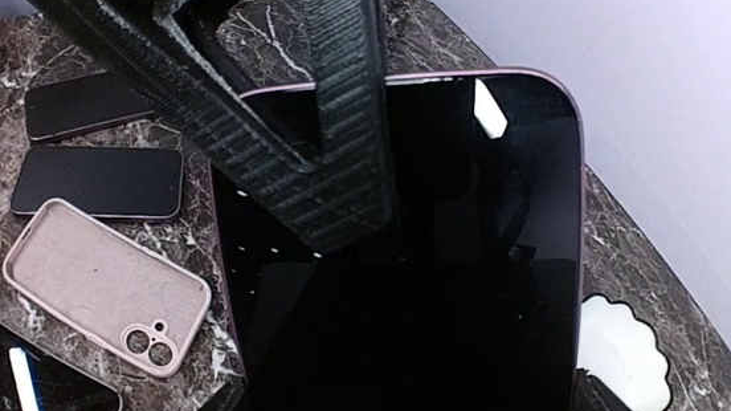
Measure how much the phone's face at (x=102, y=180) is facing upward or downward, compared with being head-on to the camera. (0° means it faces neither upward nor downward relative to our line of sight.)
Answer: 39 degrees upward
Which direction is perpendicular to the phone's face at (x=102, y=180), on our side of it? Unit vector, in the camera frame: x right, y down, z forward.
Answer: x=0.29, y=-0.58, z=-0.76
